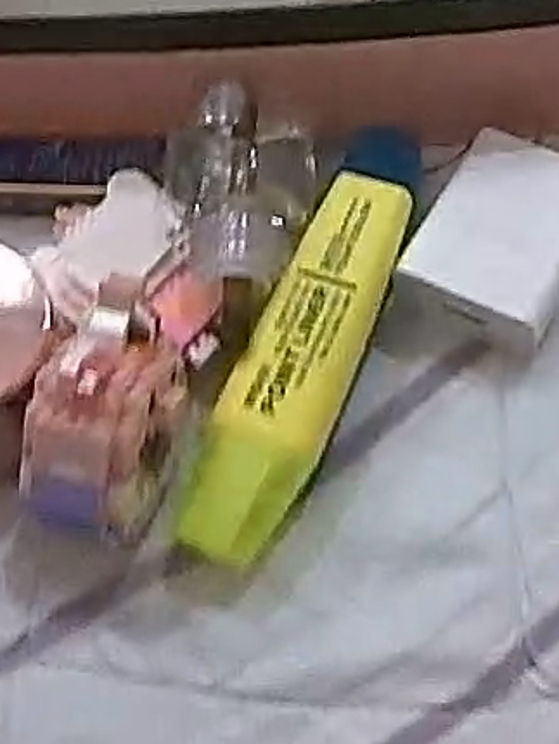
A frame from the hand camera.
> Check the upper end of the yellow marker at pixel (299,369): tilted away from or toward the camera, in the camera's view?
away from the camera
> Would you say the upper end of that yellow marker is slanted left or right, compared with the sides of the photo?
right
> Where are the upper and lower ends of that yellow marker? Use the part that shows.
(382,175) and (211,559)
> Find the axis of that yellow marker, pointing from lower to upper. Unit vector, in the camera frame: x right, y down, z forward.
x=0.38, y=-0.89, z=0.25
